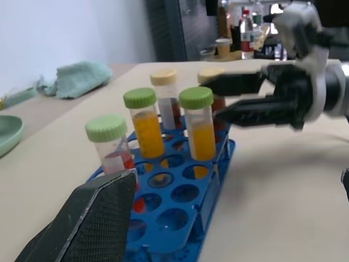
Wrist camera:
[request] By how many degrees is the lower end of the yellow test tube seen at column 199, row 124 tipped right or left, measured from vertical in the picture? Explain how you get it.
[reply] Ends: lower column 204, row 160; upper column 193, row 87
Result: Right by 9°
